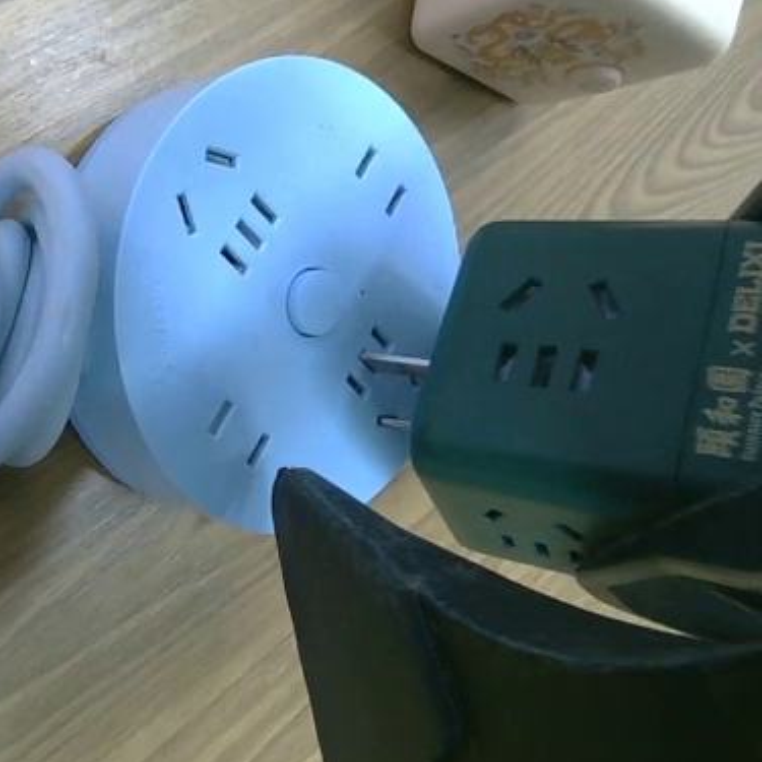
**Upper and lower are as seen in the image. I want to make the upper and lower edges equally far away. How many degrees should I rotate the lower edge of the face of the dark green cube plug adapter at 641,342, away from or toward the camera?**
turn it 30° away from the camera

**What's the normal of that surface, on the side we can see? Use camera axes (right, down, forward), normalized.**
[-0.25, -0.46, -0.85]

